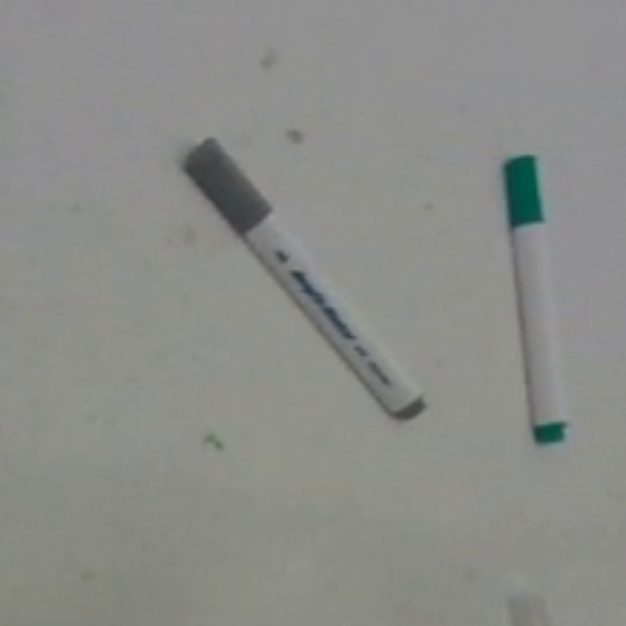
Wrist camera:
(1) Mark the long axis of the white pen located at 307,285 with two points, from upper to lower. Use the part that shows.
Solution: 194,147 and 414,416
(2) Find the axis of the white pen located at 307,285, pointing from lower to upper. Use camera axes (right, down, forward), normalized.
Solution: x=-0.63, y=-0.73, z=-0.28
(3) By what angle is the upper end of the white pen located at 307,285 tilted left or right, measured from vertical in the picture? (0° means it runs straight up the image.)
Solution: Left by 39 degrees.
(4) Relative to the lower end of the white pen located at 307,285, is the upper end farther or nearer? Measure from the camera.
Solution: Nearer.
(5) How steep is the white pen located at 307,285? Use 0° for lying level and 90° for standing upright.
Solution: 0 degrees.
